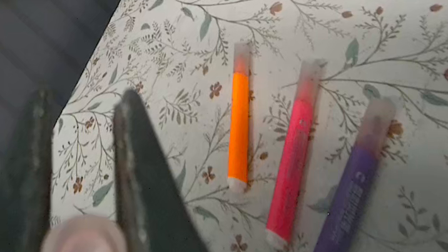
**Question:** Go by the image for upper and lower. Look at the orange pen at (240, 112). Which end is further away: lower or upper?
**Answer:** The upper end

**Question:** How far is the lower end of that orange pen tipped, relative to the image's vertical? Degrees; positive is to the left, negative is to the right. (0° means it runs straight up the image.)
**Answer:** 2

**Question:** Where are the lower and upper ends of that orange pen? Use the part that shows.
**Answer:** (236, 192) and (243, 42)

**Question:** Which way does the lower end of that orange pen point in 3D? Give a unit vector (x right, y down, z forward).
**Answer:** (-0.13, 0.85, -0.51)

